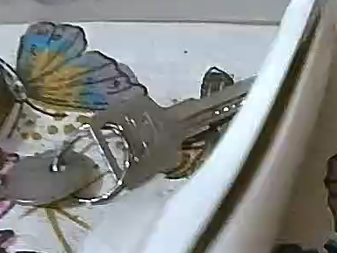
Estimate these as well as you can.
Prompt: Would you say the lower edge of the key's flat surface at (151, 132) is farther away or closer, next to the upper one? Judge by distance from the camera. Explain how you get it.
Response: Normal (right, down, forward): [-0.08, -0.66, -0.75]
Result: Closer.

